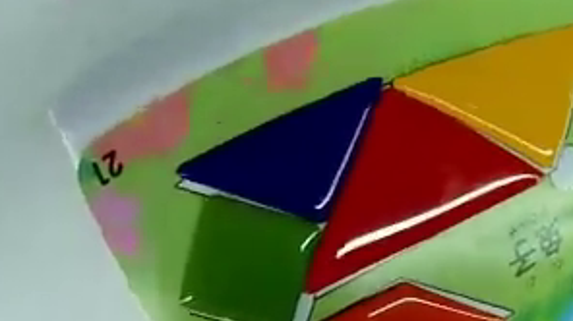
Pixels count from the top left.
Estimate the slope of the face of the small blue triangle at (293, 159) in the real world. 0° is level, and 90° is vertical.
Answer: 1°
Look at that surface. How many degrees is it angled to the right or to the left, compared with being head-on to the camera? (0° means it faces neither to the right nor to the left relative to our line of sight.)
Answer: 6° to the right
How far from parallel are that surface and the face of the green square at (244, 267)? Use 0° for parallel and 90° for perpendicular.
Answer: 1°
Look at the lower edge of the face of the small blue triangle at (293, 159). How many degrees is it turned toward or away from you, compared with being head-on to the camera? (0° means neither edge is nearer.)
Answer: 1° toward me
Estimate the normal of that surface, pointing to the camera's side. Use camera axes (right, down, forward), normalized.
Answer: x=0.08, y=-0.01, z=-1.00
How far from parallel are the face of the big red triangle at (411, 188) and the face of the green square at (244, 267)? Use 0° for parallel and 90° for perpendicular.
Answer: 1°
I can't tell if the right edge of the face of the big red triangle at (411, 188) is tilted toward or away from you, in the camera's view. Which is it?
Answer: away from me
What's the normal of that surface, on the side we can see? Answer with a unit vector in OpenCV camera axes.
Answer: x=0.08, y=-0.01, z=-1.00
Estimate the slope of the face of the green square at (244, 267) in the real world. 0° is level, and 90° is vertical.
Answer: 1°
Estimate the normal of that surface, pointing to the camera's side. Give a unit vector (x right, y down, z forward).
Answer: x=0.08, y=-0.01, z=-1.00
